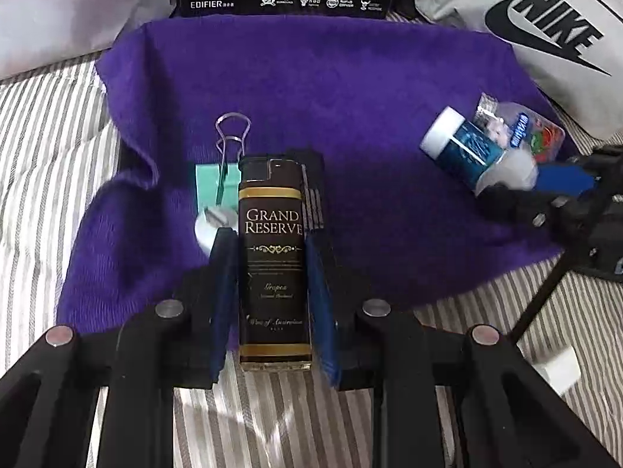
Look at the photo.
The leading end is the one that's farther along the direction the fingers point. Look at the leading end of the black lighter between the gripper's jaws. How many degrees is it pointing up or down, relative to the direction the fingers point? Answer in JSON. {"direction": "up", "degrees": 41}
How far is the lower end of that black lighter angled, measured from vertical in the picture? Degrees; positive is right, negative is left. 2
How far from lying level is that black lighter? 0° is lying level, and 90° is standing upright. 4 degrees
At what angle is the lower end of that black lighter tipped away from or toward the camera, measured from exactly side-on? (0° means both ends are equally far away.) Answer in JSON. {"direction": "toward", "degrees": 16}
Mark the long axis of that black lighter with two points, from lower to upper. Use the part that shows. (275, 369) and (268, 155)
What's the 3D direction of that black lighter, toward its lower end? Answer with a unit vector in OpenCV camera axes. [0.08, 0.94, -0.33]
